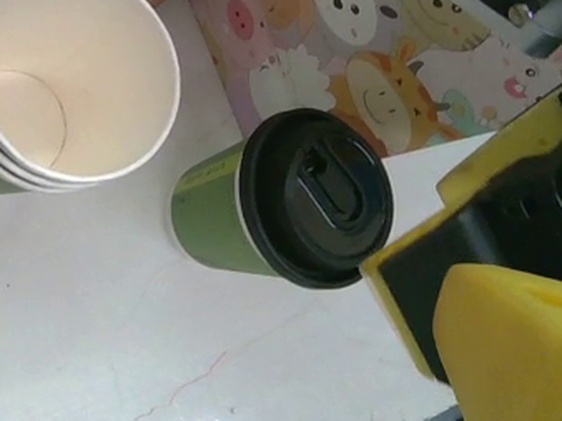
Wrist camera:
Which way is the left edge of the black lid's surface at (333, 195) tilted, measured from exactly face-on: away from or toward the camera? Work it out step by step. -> Normal (right, down, forward): (0.63, -0.13, -0.76)
Result: toward
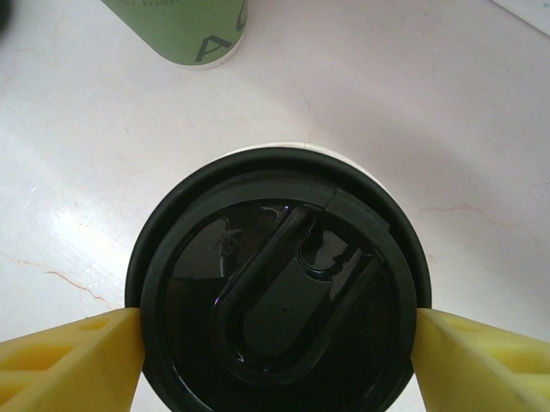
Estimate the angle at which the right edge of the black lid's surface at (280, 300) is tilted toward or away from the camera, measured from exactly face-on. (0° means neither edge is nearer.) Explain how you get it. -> Normal (right, down, forward): (-0.01, 0.05, -1.00)
Result: 0 deg
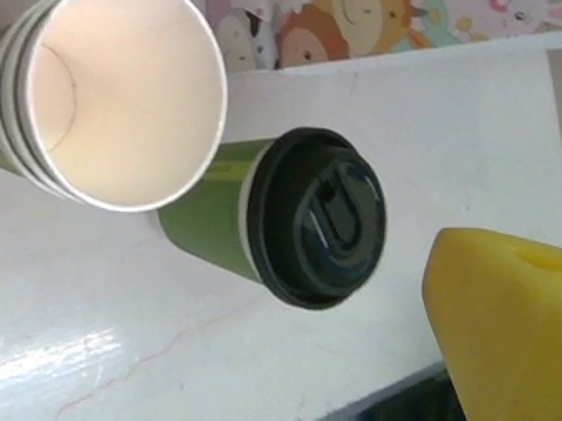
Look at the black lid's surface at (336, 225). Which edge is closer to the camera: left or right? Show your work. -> Normal (right, down, forward): (0.71, 0.10, -0.70)
Result: left
